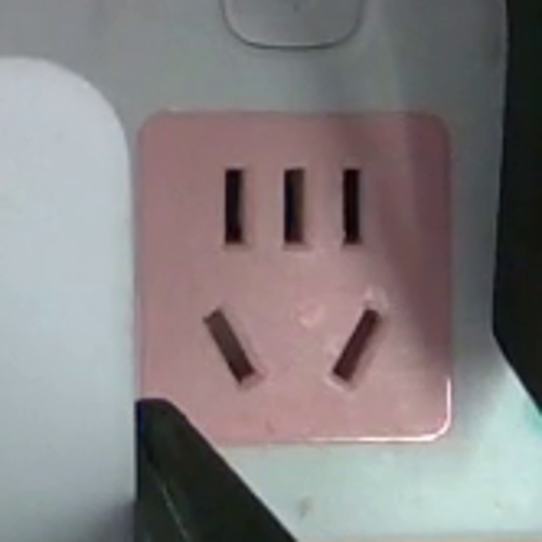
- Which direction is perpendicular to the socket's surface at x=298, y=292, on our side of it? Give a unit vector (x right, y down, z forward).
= x=0.38, y=0.12, z=-0.92
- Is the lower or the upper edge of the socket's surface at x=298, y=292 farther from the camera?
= the lower edge
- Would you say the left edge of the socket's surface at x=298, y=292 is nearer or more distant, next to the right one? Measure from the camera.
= nearer
